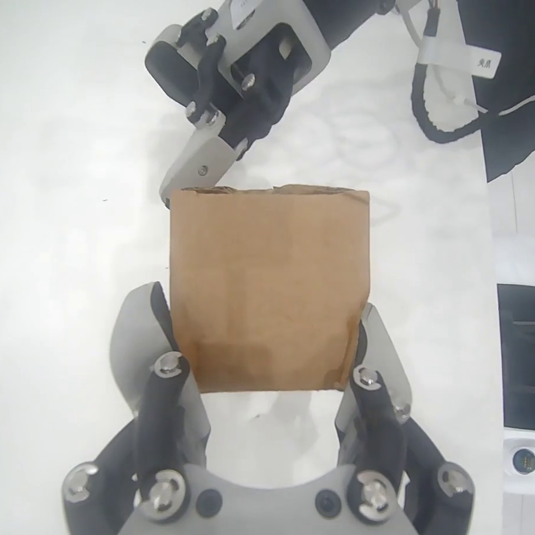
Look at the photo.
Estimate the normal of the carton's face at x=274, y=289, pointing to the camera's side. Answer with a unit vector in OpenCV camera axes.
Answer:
[0.06, -0.08, -0.99]
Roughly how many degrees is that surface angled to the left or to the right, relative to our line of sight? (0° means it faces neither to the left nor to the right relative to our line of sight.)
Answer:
To the right by 5 degrees
